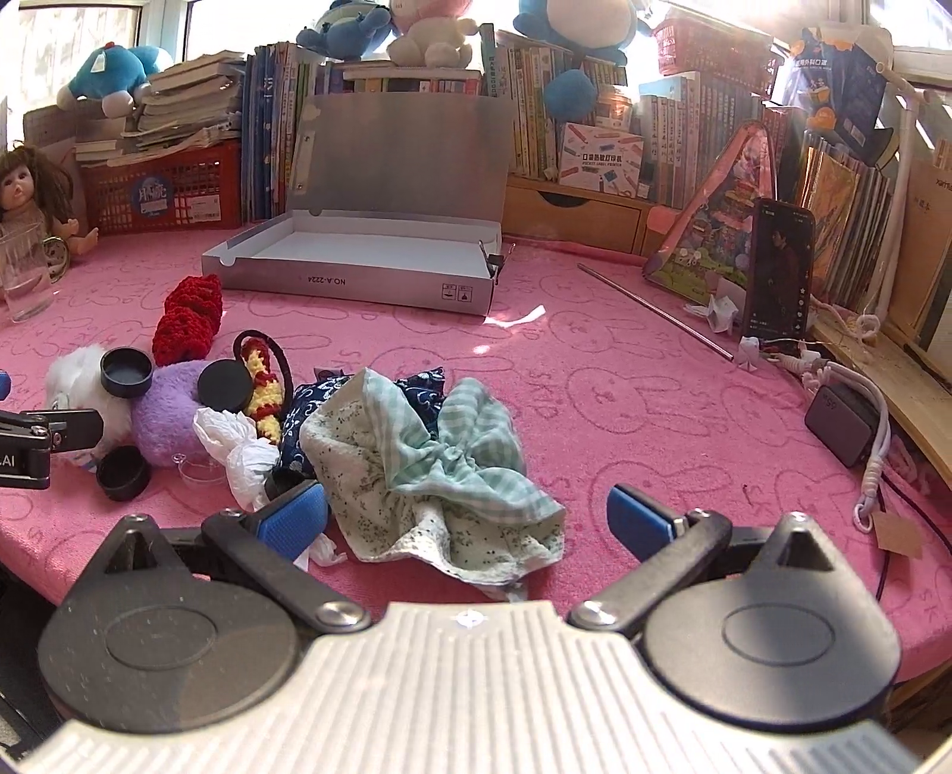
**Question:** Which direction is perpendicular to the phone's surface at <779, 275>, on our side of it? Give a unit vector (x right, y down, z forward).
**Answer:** (-0.27, 0.20, -0.94)

